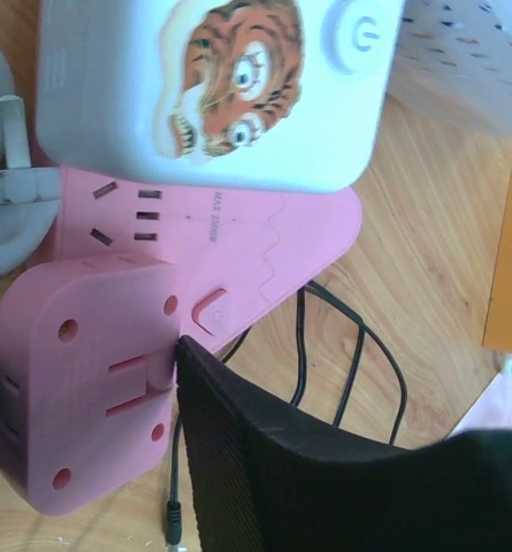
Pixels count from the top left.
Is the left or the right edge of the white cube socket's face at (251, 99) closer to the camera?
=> left
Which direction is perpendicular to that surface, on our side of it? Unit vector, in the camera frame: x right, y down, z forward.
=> [0.59, 0.31, -0.74]
